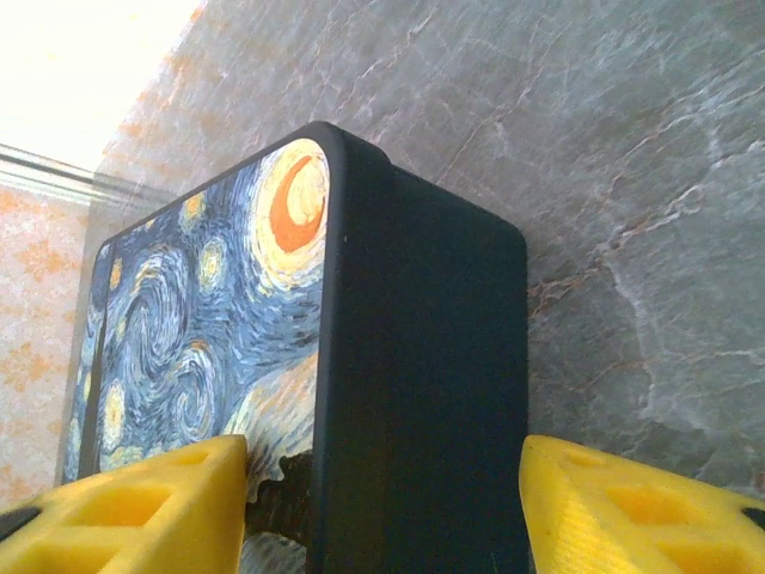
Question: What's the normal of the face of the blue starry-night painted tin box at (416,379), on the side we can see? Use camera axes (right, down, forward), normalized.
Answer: x=0.73, y=-0.13, z=-0.67

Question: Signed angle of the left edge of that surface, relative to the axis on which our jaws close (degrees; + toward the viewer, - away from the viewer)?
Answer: 48

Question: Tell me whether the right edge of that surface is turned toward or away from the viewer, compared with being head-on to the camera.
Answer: Away from the viewer

